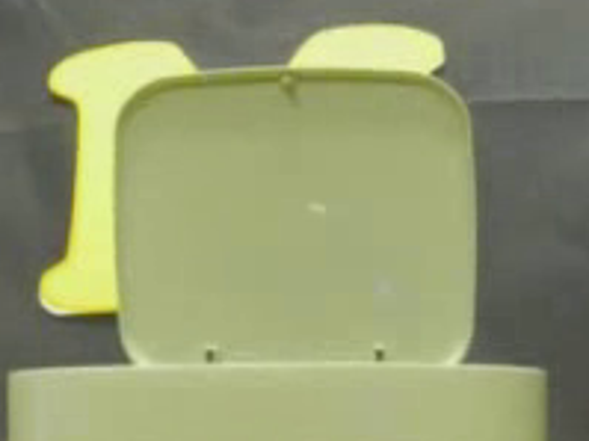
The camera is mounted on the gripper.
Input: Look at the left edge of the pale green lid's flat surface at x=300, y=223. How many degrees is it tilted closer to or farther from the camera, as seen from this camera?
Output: farther from the camera by 3 deg
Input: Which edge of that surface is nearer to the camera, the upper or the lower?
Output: the lower edge
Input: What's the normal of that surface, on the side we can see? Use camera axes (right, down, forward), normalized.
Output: (-0.06, -0.17, -0.98)
